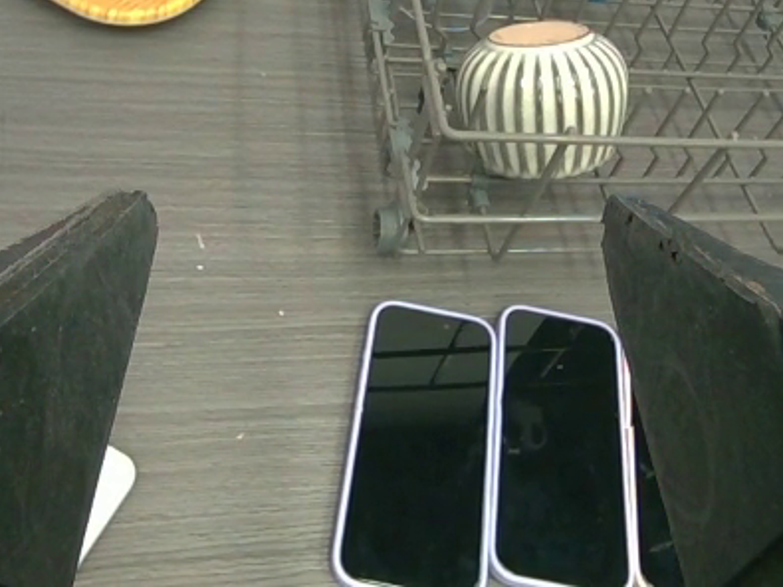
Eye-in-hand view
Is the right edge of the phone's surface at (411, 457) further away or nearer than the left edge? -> further away
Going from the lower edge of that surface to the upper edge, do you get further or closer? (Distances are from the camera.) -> further
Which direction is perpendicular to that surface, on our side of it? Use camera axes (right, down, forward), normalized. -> [0.16, -0.45, -0.88]
